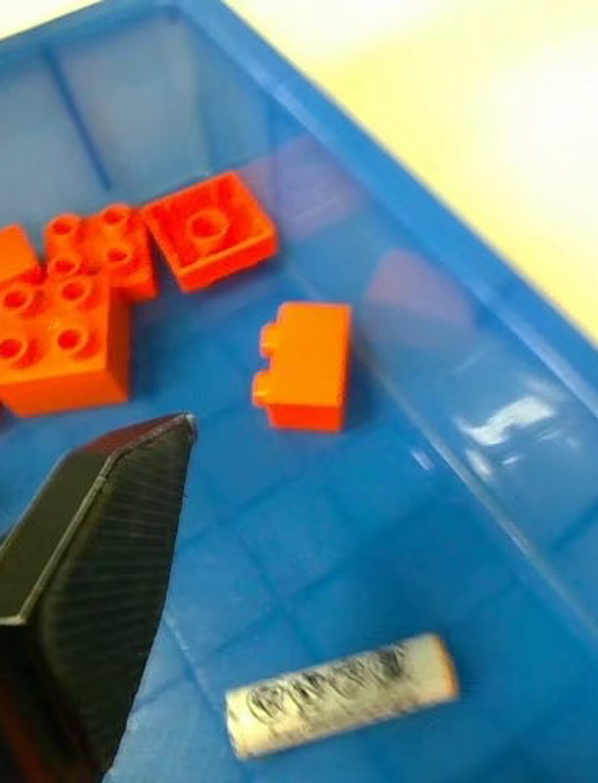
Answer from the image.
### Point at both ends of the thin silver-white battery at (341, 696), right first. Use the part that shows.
(452, 663) and (228, 729)

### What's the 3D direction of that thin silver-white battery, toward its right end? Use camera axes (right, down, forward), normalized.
(0.97, -0.24, 0.05)

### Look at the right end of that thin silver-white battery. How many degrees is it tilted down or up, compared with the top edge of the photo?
up by 16 deg

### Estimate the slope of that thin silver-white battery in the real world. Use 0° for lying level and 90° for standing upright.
0 deg

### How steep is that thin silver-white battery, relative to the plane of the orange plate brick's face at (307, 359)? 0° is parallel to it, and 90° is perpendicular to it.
3 deg

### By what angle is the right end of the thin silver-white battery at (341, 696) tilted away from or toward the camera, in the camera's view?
0 deg

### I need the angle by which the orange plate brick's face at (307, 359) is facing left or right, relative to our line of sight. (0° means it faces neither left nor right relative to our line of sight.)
right by 1 deg

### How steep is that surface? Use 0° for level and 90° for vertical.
6 deg

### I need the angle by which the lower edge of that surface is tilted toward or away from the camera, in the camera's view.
toward by 28 deg

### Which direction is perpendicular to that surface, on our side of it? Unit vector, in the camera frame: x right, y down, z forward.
(0.00, -0.42, -0.91)

